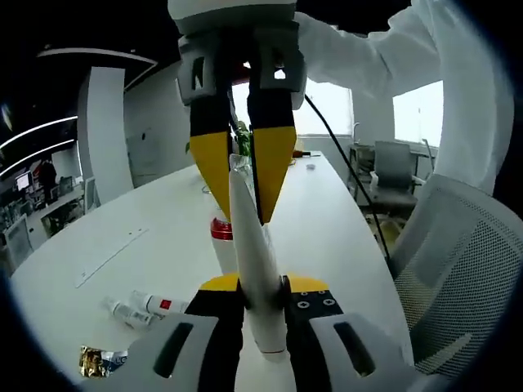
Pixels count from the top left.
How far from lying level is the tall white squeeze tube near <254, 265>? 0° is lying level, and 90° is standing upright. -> 67 degrees.
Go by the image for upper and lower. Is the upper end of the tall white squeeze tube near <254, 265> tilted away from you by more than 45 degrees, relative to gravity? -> No.
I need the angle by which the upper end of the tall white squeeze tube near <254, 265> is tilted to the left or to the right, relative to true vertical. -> 4 degrees left.
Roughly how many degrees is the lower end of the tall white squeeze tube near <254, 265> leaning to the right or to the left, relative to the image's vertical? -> 13 degrees right.
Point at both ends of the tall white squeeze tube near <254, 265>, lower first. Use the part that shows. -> <279, 361> and <234, 164>
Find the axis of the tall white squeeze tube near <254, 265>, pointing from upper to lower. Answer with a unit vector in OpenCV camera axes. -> (0.19, 0.98, -0.03)
